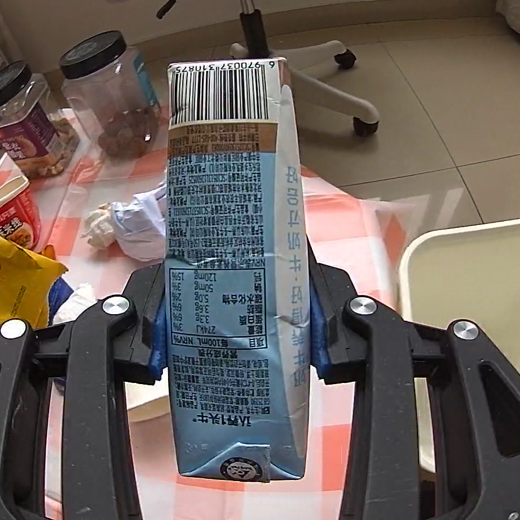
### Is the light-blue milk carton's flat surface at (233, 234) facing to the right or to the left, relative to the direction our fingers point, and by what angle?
left by 7°

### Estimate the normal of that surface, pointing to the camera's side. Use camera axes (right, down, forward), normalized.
x=-0.06, y=0.07, z=-1.00

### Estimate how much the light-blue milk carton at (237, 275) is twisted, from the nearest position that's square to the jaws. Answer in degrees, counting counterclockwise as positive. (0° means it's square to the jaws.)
3

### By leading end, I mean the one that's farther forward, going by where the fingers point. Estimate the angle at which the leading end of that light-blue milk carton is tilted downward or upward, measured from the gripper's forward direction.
up by 61°

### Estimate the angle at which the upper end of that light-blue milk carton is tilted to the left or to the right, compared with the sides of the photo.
left by 3°

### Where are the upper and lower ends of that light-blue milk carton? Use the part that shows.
(228, 60) and (248, 484)

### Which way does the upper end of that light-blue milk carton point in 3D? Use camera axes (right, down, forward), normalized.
x=-0.05, y=-1.00, z=-0.05

